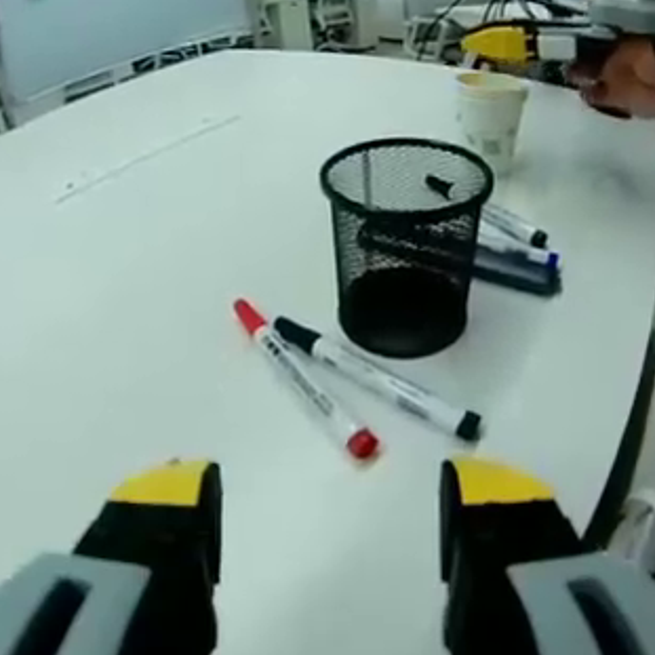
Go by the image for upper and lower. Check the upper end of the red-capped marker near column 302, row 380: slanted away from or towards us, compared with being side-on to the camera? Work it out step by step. Ends: upper column 235, row 301; lower column 372, row 457
Axis, lower to upper (right, down, forward): x=-0.59, y=-0.57, z=0.57
Result: away from us
